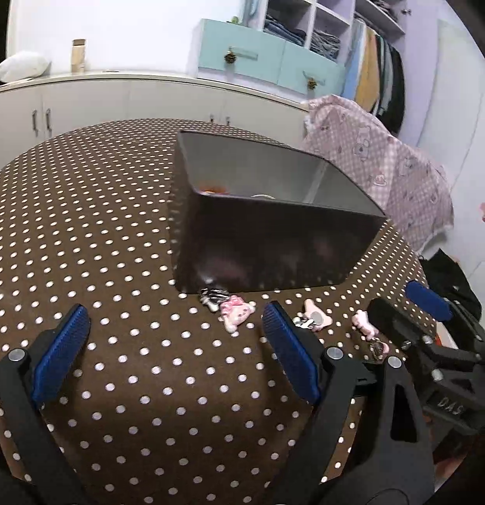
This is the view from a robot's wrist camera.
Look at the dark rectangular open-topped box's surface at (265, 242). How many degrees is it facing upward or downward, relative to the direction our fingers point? 27° downward
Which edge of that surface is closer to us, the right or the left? the left edge
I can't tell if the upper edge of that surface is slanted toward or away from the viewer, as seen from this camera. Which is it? toward the viewer
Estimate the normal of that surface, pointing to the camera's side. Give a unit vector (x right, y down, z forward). [0.27, 0.71, -0.65]
